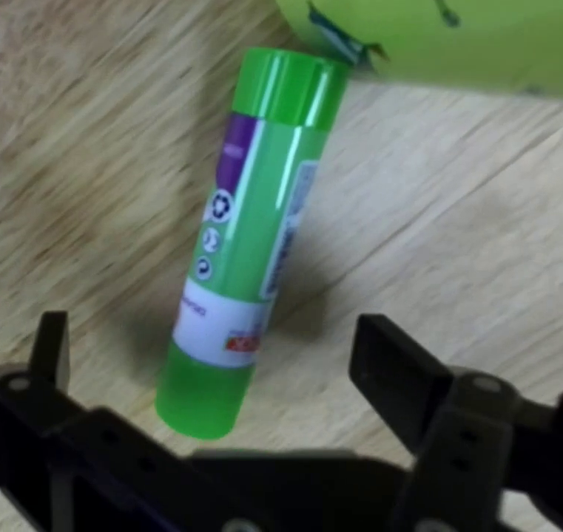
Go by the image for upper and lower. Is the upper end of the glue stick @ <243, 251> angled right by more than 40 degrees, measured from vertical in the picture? No.
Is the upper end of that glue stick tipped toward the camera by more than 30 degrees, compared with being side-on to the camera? No.
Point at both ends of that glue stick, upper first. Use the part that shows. <303, 54> and <188, 435>
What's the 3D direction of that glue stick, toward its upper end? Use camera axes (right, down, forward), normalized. (0.29, -0.91, -0.29)
